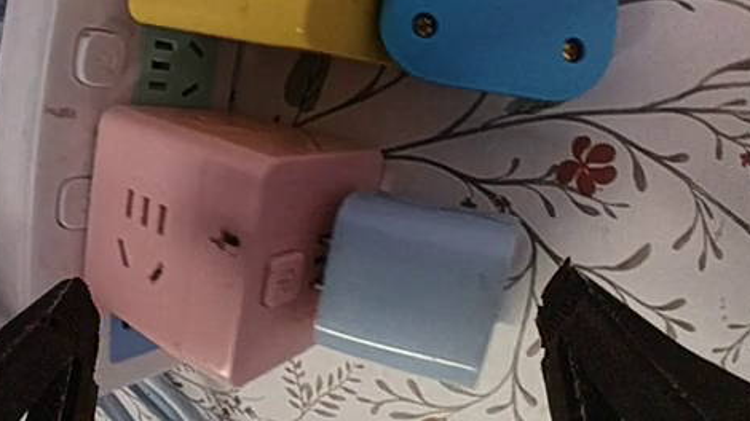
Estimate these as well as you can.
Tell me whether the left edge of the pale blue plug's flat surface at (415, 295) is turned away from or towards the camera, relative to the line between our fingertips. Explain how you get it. Normal (right, down, forward): (-0.27, 0.16, -0.95)
Line between the fingertips: (0.99, -0.04, 0.10)
Result: Away from the camera
